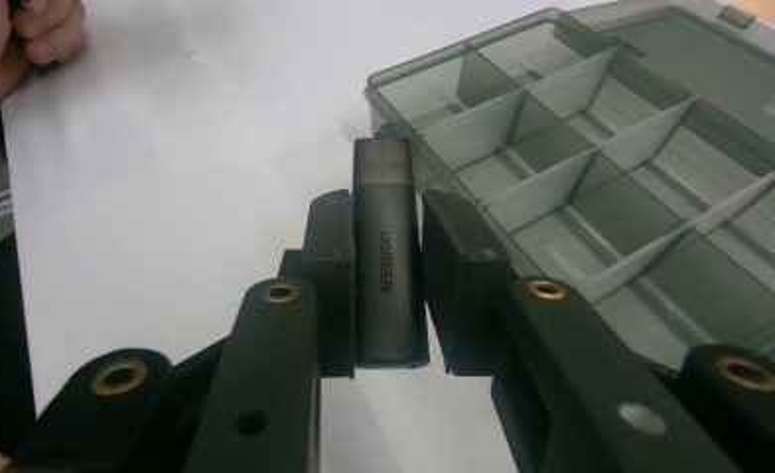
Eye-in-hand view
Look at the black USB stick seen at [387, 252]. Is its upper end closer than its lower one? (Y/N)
N

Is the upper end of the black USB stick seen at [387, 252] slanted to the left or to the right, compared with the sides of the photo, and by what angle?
2° left

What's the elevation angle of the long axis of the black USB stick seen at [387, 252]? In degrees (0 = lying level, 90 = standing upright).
2°

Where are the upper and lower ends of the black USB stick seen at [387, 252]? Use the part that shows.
[382, 139] and [391, 367]

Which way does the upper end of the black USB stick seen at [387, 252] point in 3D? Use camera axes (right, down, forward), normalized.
(-0.03, -0.86, 0.51)

